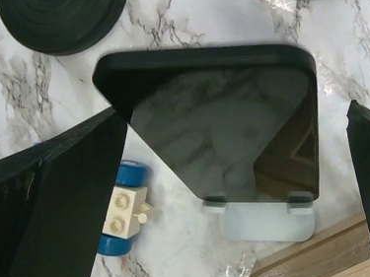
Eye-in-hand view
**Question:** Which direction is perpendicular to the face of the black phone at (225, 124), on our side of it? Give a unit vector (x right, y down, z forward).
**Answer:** x=-0.11, y=0.92, z=-0.39

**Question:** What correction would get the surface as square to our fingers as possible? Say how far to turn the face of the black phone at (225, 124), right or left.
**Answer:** turn it right by 2°

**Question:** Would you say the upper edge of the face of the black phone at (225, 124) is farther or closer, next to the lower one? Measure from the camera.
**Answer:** closer

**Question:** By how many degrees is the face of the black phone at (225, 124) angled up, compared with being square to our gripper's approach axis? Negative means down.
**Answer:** -6

